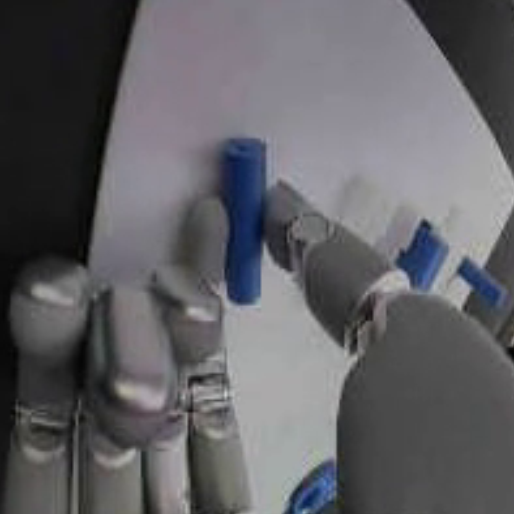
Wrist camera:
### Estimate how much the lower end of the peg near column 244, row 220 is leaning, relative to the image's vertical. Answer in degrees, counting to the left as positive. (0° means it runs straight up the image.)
0

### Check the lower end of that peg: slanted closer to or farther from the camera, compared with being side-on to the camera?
Farther

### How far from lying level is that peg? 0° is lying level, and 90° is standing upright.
1°

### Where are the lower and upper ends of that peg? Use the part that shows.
column 244, row 303 and column 245, row 136

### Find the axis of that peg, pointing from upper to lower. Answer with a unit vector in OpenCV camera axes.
x=-0.03, y=0.84, z=0.54

